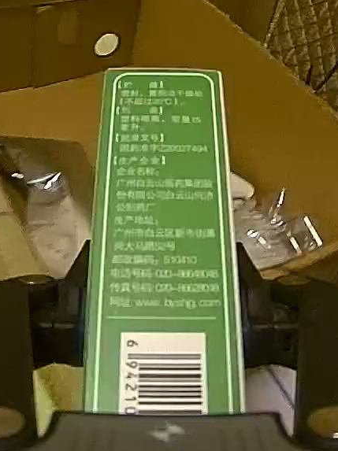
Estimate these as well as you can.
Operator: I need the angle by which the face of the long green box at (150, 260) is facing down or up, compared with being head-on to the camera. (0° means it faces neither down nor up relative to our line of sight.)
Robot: up by 25 deg
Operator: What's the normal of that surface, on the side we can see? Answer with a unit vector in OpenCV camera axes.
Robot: (0.02, -0.47, -0.88)
